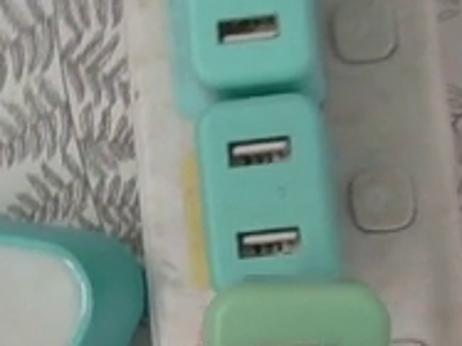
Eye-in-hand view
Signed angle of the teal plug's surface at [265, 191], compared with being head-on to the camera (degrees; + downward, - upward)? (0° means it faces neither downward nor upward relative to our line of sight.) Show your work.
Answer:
Normal (right, down, forward): x=-0.16, y=-0.12, z=-0.98
Result: -6
